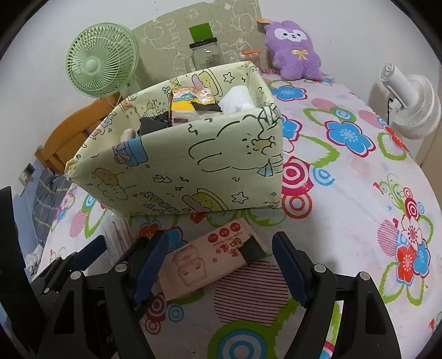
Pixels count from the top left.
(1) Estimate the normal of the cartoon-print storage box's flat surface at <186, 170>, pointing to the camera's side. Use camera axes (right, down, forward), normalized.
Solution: x=-0.01, y=0.77, z=-0.64
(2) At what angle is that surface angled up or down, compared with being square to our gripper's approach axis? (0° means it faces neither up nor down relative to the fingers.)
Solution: Down by 39°.
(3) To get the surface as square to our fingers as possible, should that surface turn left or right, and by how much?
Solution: Turn it right by 1°.
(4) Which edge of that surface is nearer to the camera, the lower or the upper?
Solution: The upper edge.
